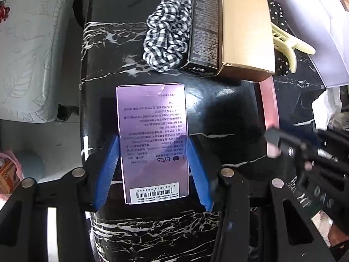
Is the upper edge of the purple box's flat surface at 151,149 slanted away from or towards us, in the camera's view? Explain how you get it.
Normal (right, down, forward): (0.27, 0.17, -0.95)
Result: towards
